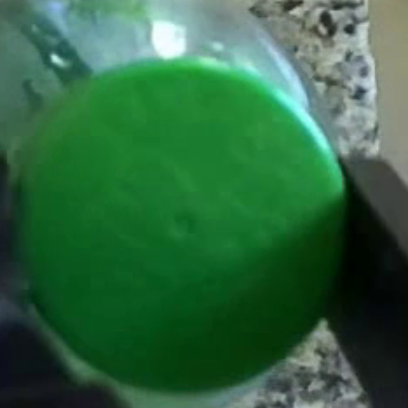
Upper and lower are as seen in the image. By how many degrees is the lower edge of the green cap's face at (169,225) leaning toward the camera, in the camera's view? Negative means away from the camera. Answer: -5
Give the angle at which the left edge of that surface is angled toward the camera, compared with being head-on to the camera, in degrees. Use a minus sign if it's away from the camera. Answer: 11
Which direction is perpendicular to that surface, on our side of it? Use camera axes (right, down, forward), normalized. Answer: [0.22, 0.07, -0.97]
